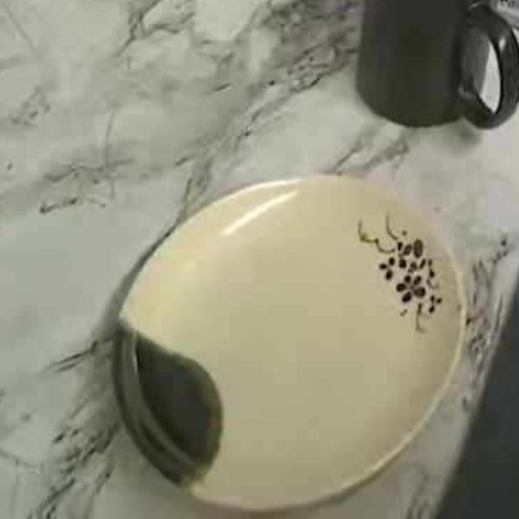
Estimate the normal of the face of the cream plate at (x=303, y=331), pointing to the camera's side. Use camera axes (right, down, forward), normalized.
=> x=0.01, y=-0.63, z=-0.77
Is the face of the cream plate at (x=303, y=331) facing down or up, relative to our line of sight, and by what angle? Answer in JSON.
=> {"direction": "up", "degrees": 36}
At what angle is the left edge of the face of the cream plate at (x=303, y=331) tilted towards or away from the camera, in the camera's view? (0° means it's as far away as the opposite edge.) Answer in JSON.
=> {"direction": "towards", "degrees": 2}
